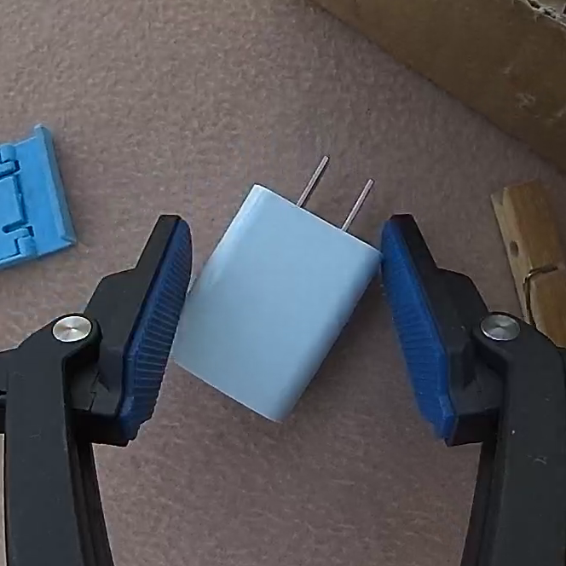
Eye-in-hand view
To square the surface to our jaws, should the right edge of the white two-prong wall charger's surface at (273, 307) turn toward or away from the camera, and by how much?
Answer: Turn it away from the camera by 5 degrees.
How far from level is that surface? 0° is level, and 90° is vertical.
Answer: 9 degrees.
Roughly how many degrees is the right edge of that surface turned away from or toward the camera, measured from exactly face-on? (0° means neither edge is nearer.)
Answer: Toward by 6 degrees.
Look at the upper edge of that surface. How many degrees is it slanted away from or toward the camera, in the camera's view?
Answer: Toward by 7 degrees.
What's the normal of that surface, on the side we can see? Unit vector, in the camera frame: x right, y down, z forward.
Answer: (-0.08, 0.07, -0.99)
